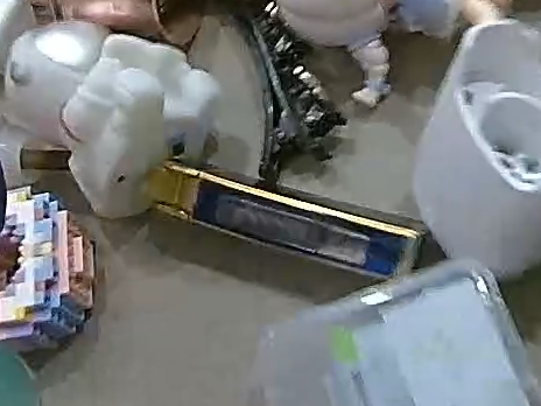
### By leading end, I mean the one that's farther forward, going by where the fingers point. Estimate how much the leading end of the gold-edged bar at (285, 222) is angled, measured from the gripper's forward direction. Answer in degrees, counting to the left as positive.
64

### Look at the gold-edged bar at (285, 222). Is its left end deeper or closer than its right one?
Deeper.

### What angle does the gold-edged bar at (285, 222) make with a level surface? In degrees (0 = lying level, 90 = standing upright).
2 degrees.

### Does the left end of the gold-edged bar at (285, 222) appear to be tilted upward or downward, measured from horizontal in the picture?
Up.

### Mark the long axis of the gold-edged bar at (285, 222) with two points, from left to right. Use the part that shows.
(153, 179) and (419, 258)

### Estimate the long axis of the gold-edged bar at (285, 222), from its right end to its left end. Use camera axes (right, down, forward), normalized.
[-0.88, -0.26, 0.39]

